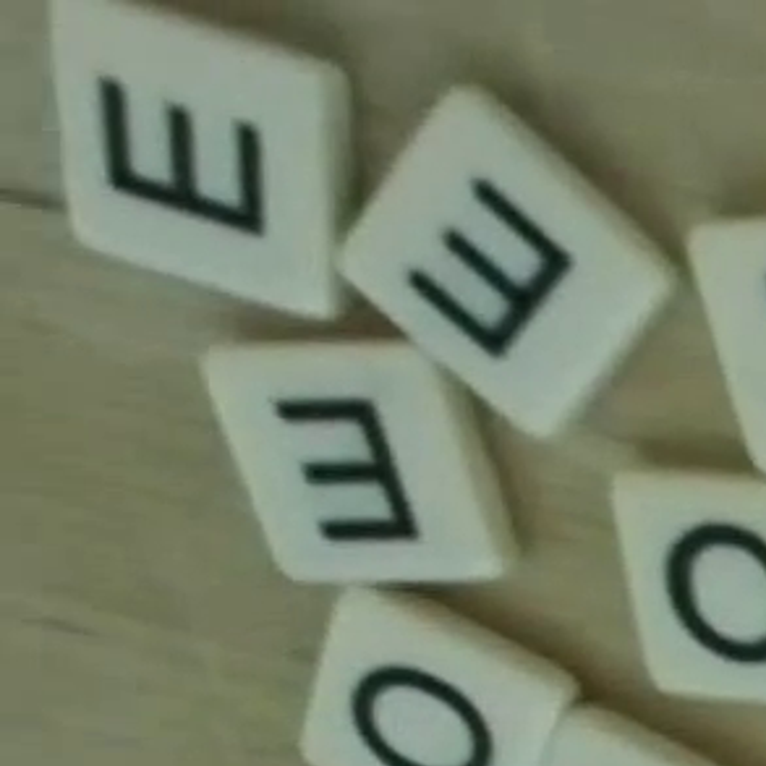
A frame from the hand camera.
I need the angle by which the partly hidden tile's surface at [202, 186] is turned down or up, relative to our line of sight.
12° down
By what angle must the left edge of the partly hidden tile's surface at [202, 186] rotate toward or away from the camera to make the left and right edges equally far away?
turn it 36° toward the camera
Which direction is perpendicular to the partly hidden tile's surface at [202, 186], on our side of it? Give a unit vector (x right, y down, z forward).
(-0.54, 0.24, -0.81)
